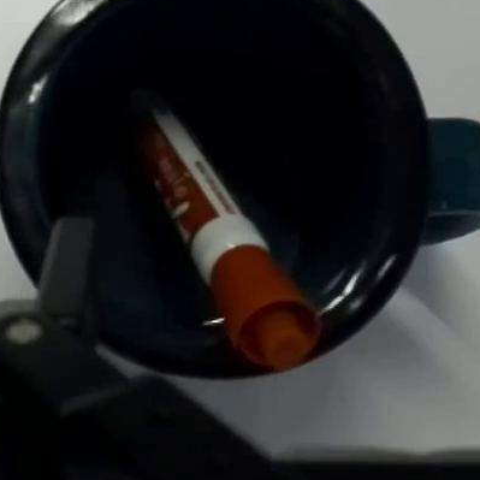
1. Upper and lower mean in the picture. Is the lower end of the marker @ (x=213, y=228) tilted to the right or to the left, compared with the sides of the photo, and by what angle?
to the right by 30°
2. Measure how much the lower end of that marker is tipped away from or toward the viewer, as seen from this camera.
toward the viewer by 53°
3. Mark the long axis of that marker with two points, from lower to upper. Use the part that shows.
(x=292, y=367) and (x=137, y=94)
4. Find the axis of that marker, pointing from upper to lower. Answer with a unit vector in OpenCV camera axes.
(0.33, 0.56, -0.76)
